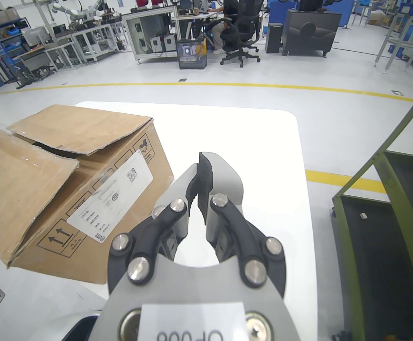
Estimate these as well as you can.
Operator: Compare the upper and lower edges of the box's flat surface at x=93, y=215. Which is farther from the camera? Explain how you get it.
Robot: Normal (right, down, forward): x=0.92, y=0.23, z=-0.32
Result: lower
